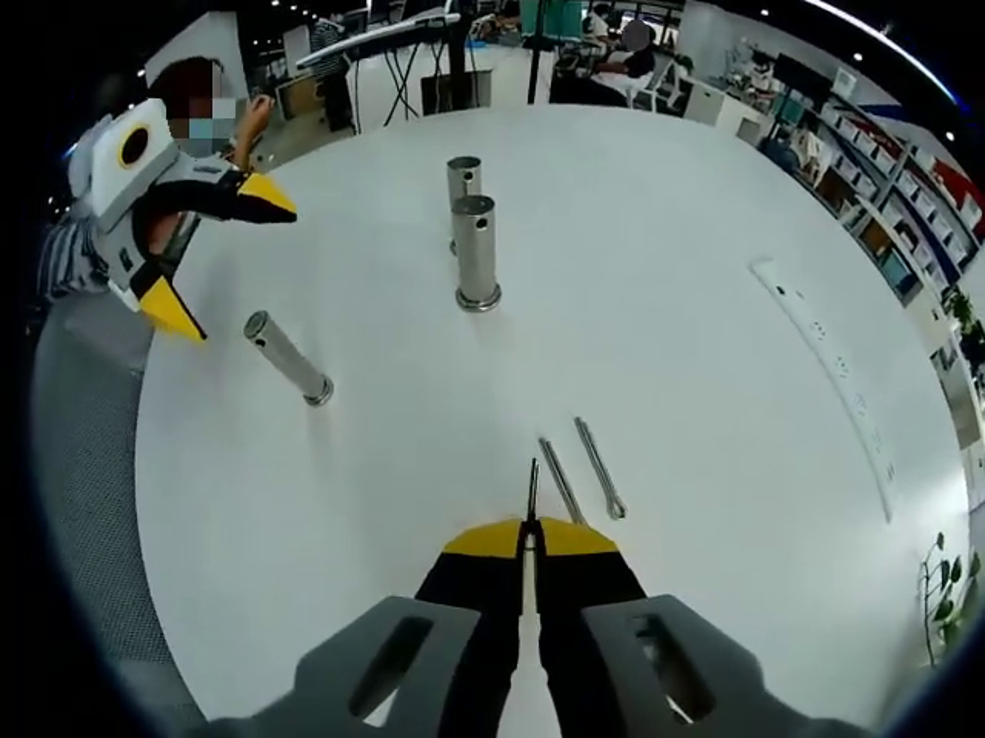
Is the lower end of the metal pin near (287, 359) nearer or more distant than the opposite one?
more distant

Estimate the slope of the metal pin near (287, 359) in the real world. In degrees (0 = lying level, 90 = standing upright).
89°

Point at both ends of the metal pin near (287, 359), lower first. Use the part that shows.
(327, 398) and (249, 318)

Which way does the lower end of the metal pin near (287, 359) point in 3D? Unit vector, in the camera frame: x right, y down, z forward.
[0.02, 0.47, 0.88]

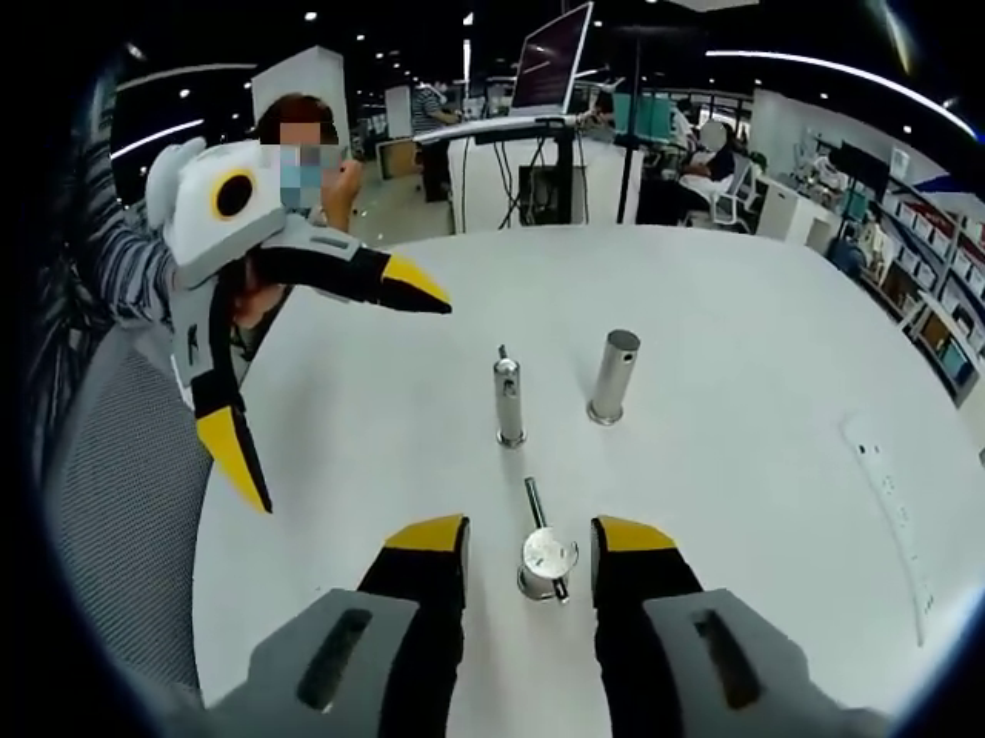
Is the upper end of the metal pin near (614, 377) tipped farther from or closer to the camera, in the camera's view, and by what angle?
43° closer

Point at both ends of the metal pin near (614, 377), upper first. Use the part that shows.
(626, 330) and (600, 423)

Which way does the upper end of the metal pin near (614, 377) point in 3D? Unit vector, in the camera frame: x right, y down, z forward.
[-0.05, -0.74, -0.67]

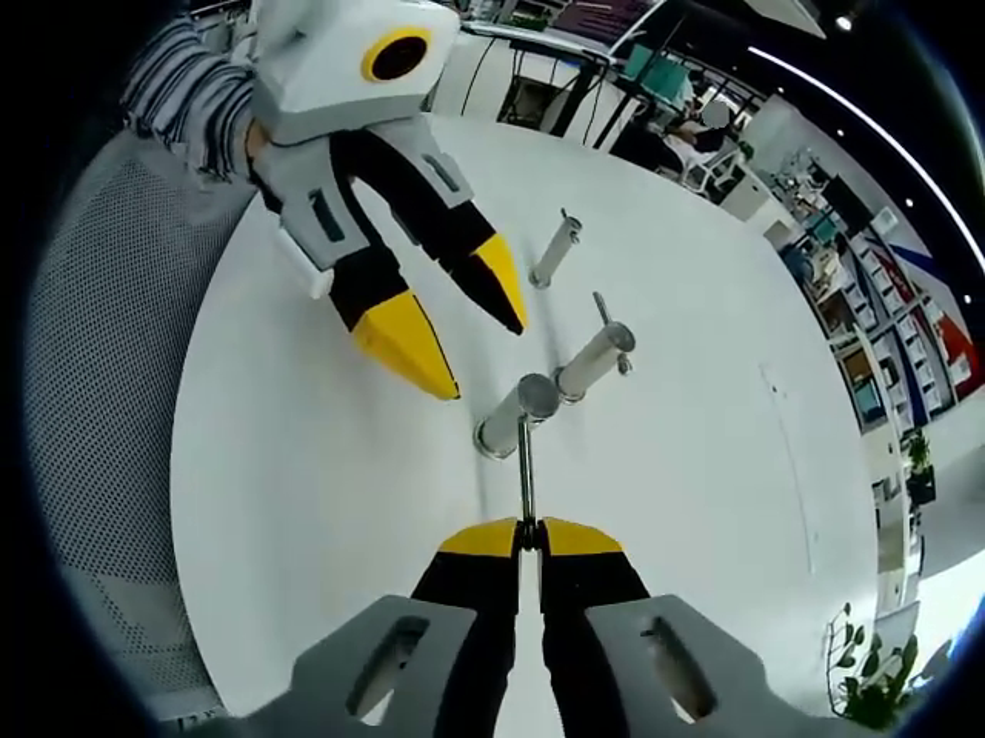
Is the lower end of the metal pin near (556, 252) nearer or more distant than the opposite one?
more distant

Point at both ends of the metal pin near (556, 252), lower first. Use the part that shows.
(534, 286) and (577, 218)

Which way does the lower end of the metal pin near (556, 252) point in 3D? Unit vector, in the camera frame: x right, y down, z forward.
[-0.28, 0.43, 0.86]

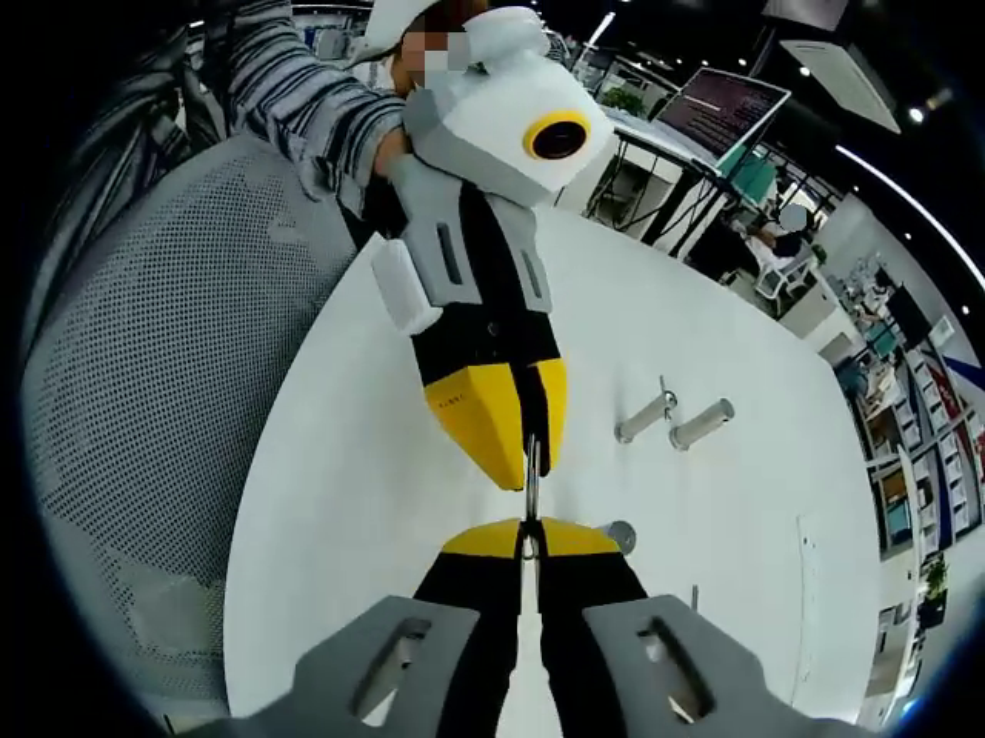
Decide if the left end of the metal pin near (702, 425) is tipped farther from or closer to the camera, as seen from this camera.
farther

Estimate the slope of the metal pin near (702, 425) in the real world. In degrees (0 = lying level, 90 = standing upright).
89°

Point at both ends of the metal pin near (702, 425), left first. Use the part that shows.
(672, 444) and (732, 404)

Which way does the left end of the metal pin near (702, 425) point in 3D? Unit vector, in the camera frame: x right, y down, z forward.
[-0.26, 0.55, 0.79]

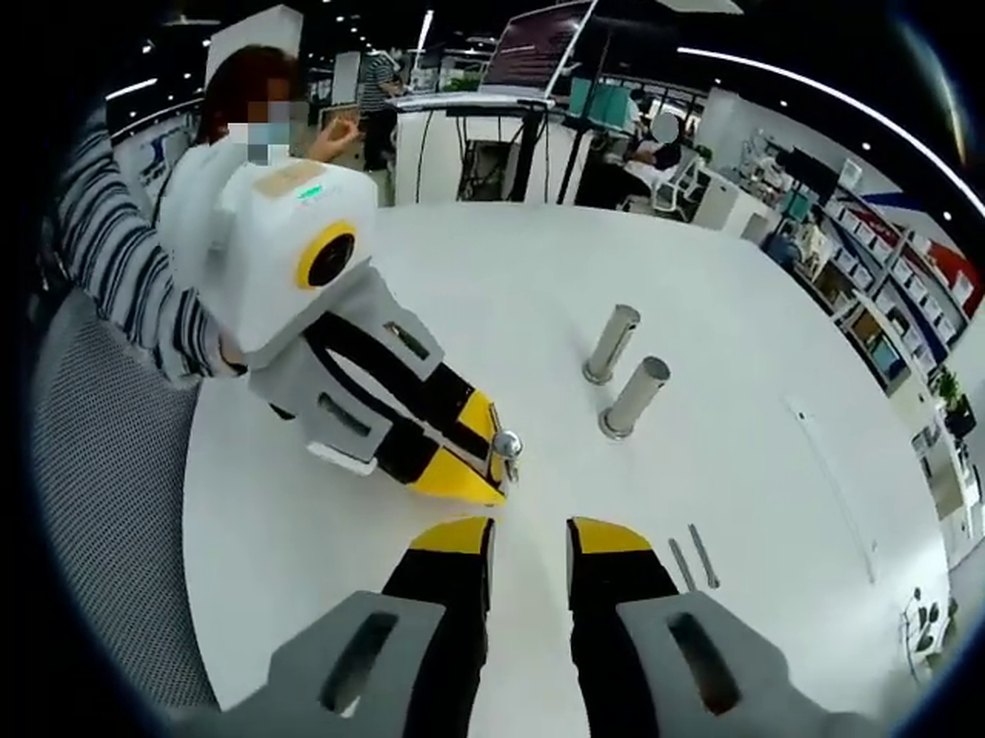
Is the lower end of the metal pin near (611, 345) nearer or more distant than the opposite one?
more distant

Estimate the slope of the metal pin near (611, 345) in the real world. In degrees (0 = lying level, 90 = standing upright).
89°

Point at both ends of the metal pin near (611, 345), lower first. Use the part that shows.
(591, 382) and (630, 306)

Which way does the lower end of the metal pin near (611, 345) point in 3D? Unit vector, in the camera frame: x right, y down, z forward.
[-0.12, 0.67, 0.74]

